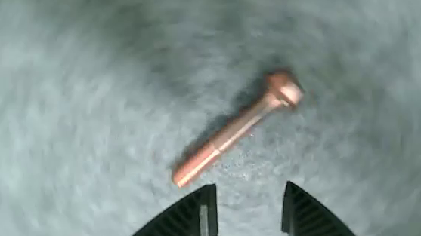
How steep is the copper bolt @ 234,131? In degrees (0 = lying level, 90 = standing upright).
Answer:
2°
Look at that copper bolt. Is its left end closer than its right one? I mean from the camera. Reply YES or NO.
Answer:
NO
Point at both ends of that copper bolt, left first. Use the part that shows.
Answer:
174,183 and 294,79
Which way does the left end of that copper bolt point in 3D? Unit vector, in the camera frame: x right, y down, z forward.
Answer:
(-0.72, 0.65, 0.23)
